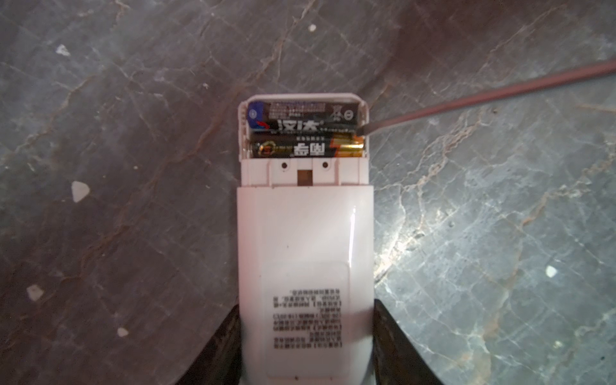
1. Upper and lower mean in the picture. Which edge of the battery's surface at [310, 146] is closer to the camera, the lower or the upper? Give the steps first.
Normal (right, down, forward): [0.00, -0.10, -0.99]
Result: the lower edge
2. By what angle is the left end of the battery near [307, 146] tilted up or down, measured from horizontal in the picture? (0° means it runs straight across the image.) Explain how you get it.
Ends: left [250, 147]; right [363, 145]
Result: 1° down
